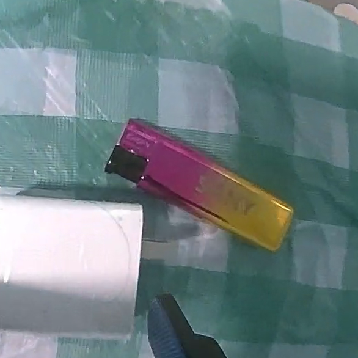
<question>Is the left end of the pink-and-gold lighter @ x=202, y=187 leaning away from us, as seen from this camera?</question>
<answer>No</answer>
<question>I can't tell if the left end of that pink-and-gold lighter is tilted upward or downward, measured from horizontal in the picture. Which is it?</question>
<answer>Upward</answer>
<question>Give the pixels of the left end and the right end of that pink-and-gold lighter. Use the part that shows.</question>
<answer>x=116, y=142 and x=285, y=235</answer>
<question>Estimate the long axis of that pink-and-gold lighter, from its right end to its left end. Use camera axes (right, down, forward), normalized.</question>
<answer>[-0.87, -0.45, -0.20]</answer>
